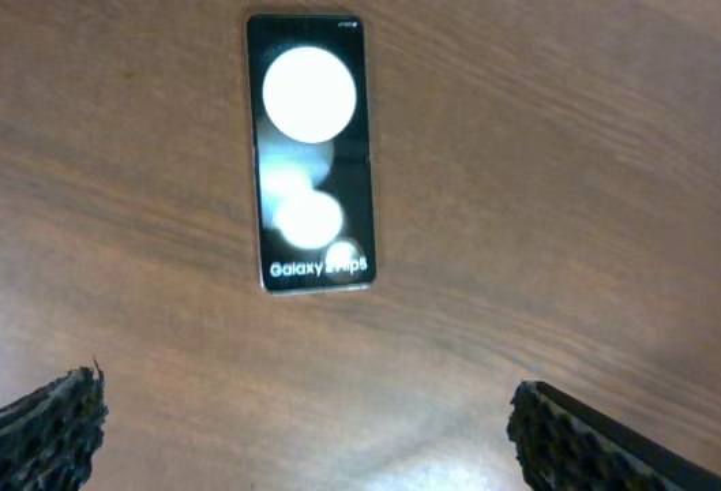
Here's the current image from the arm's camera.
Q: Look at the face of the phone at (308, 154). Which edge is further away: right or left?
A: the right edge
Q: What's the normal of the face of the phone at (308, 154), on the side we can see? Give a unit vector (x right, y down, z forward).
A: (0.26, 0.03, -0.97)
